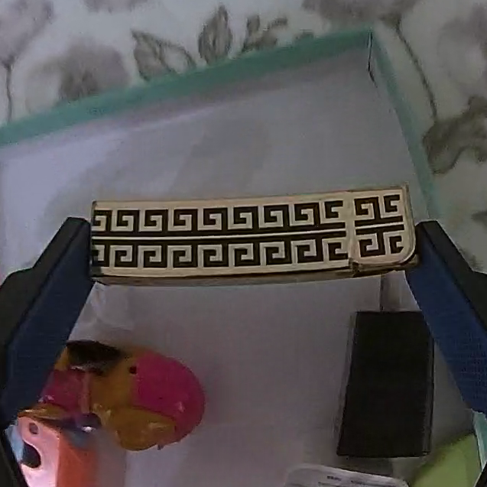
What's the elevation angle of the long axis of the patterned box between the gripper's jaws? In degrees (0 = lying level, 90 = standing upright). 8°
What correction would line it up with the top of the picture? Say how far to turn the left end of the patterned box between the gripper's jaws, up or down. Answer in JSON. {"turn": "up", "degrees": 3}
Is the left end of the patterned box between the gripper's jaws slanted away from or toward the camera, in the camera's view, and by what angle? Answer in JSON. {"direction": "away", "degrees": 1}
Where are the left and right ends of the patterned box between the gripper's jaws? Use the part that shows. (88,246) and (415,226)
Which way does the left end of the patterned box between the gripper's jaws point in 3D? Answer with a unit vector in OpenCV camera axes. x=-1.00, y=0.06, z=0.03
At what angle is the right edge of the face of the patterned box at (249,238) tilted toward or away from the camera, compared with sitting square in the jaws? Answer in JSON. {"direction": "toward", "degrees": 3}
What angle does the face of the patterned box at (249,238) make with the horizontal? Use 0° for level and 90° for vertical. 13°
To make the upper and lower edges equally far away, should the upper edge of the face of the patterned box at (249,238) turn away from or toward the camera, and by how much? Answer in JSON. {"turn": "toward", "degrees": 18}
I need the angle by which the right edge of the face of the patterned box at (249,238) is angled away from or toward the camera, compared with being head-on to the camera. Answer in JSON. {"direction": "toward", "degrees": 2}
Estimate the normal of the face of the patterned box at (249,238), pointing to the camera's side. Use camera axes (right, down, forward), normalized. x=-0.05, y=-0.30, z=-0.95
